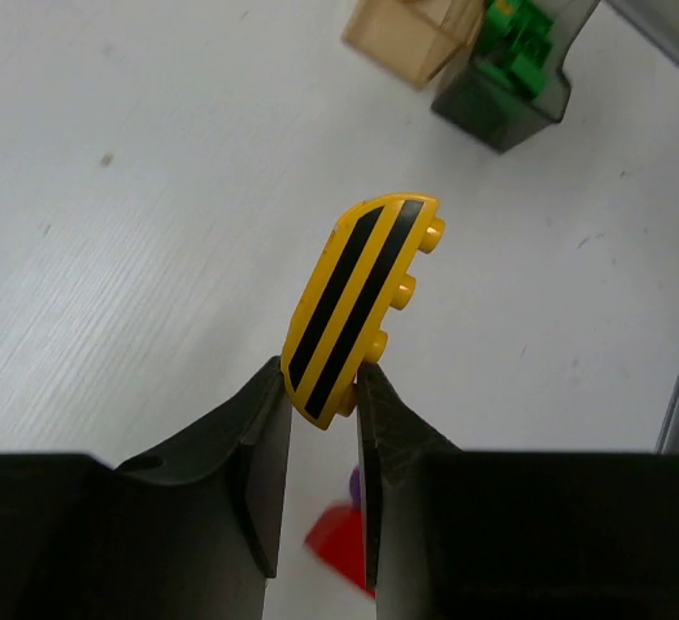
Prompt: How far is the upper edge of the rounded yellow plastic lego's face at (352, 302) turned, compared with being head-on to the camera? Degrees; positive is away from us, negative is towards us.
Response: -10

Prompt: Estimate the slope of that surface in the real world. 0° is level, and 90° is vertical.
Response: 26°.

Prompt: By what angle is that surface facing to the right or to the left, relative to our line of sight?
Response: To the right by 1°.

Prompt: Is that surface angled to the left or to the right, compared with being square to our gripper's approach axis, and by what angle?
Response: To the right by 1°.

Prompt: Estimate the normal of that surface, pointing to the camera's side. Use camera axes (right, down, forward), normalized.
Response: [0.00, 0.19, -0.98]

